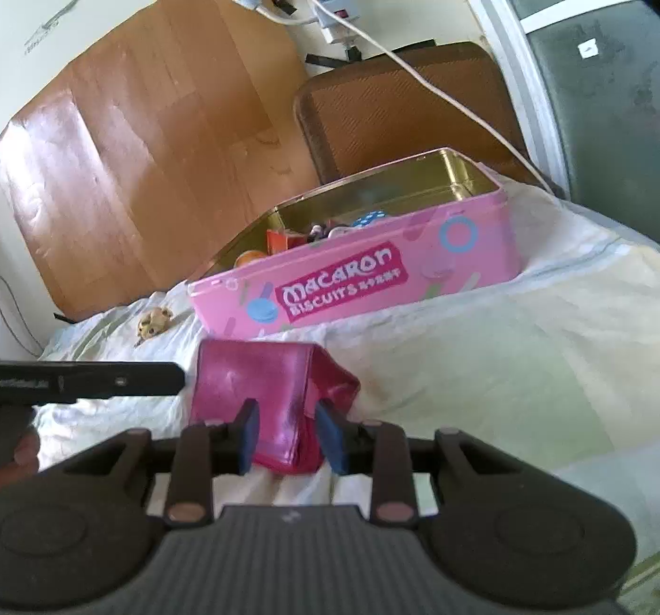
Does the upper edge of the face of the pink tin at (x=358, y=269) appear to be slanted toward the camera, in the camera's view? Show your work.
Normal (right, down, forward): x=-0.18, y=0.49, z=-0.85
Result: Yep.
